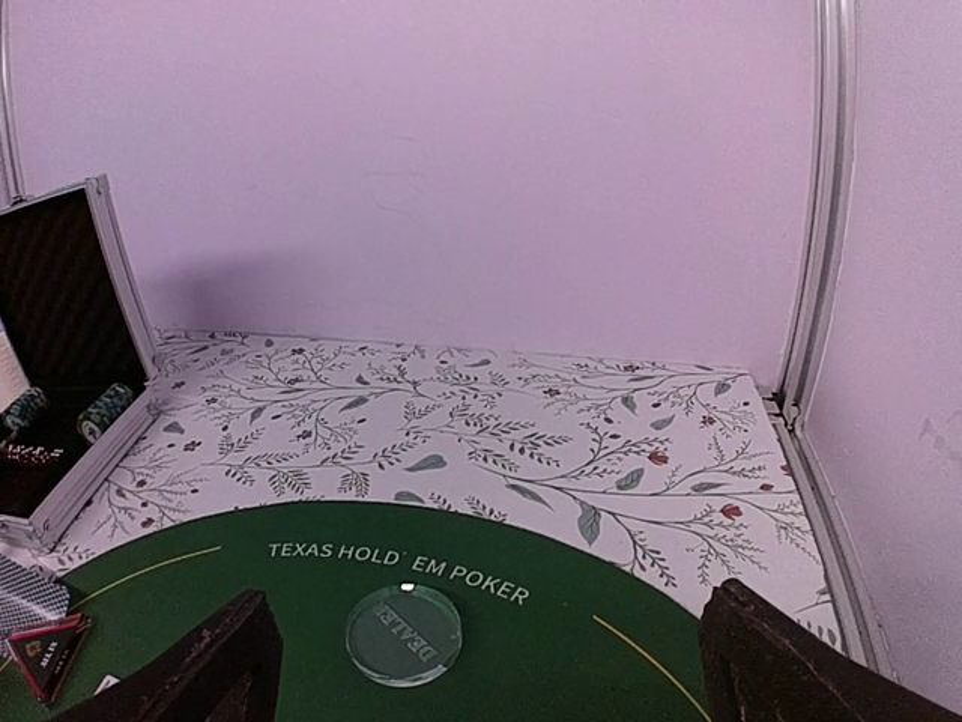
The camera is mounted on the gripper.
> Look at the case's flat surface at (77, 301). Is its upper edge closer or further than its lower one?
Closer.
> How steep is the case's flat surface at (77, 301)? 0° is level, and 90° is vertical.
83°.
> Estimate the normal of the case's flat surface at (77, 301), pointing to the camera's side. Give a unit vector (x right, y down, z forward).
x=-0.01, y=0.55, z=-0.83
